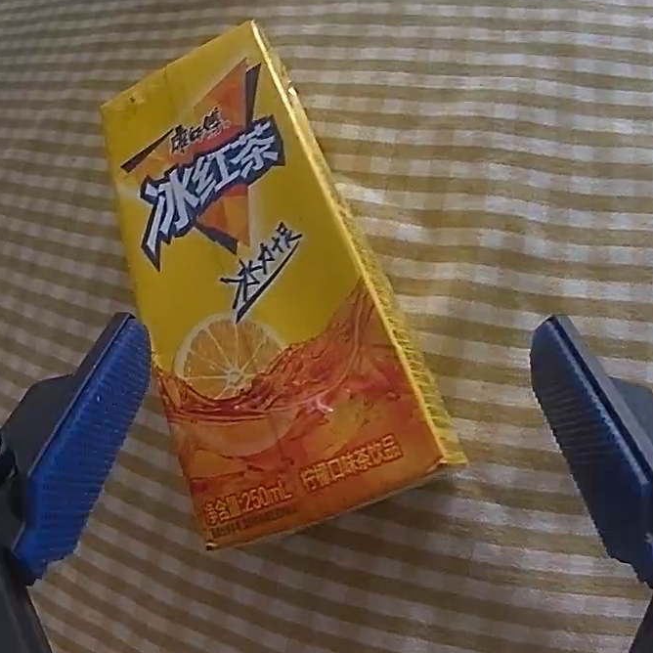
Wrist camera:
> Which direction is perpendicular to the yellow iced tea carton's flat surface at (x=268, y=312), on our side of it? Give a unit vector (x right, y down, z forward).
(-0.31, -0.22, -0.92)
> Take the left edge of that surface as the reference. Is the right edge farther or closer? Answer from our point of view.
Closer
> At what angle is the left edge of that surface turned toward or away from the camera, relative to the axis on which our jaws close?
Away from the camera by 17 degrees
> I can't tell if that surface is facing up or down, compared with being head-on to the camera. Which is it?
Up
